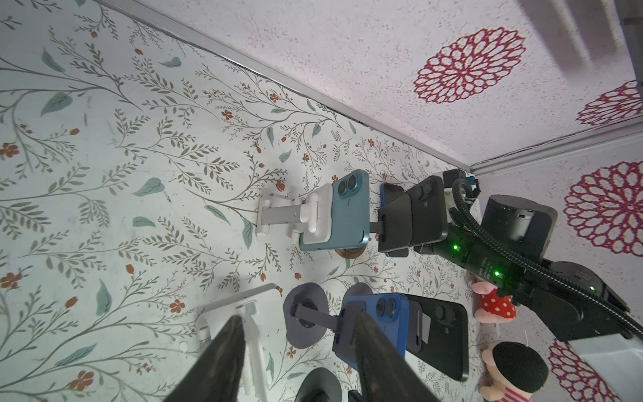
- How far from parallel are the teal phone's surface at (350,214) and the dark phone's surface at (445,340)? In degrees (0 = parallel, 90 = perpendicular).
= 19 degrees
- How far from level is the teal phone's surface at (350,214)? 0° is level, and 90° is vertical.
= 85 degrees
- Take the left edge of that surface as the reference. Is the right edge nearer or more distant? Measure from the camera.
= nearer
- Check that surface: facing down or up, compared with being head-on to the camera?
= up
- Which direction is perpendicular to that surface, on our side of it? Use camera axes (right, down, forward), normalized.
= x=-0.86, y=-0.18, z=-0.47
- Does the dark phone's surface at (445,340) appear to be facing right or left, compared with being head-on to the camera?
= left
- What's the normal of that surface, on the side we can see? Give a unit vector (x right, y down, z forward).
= x=-0.97, y=-0.19, z=-0.15
